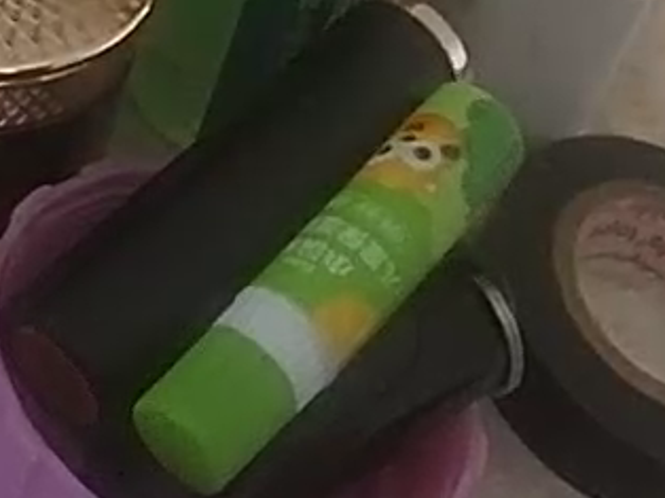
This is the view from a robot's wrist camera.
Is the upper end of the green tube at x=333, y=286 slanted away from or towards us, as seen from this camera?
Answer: Away from us.
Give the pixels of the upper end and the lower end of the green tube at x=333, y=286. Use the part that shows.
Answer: x=500, y=103 and x=158, y=462
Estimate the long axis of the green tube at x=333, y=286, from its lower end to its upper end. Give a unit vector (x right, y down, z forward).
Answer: x=0.62, y=-0.62, z=0.48
